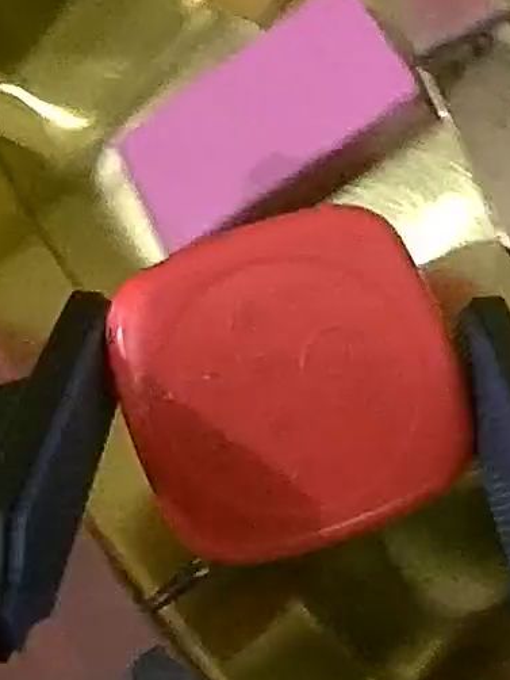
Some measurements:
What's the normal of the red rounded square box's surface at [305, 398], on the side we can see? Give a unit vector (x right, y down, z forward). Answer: x=0.01, y=0.03, z=-1.00
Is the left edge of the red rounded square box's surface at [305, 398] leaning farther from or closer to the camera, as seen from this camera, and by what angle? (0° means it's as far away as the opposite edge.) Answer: closer to the camera by 4 degrees
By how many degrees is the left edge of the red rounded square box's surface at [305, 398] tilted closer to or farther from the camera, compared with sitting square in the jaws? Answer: closer to the camera by 3 degrees
